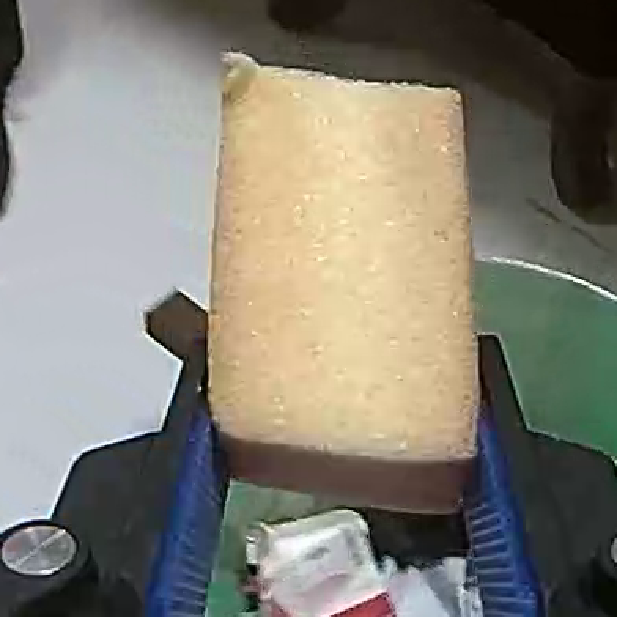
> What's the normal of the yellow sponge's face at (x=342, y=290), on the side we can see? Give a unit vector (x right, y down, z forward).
x=0.00, y=-0.36, z=-0.93
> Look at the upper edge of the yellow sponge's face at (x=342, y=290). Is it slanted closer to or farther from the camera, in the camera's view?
farther
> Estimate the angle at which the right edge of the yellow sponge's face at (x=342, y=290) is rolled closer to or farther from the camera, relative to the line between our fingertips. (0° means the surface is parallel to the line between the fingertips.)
1 deg farther
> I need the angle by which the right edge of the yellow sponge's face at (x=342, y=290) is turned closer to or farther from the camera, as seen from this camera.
2 deg farther
